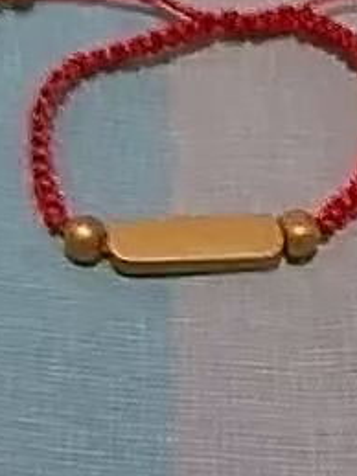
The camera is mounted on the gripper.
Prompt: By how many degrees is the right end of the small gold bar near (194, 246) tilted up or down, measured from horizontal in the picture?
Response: 3 degrees up

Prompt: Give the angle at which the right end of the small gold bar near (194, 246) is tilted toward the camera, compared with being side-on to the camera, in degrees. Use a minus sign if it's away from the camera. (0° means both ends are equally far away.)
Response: 0

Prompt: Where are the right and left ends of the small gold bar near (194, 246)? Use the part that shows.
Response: (282, 240) and (106, 249)

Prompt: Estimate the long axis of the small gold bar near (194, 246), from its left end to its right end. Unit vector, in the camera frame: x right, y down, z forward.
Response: x=1.00, y=-0.06, z=-0.02

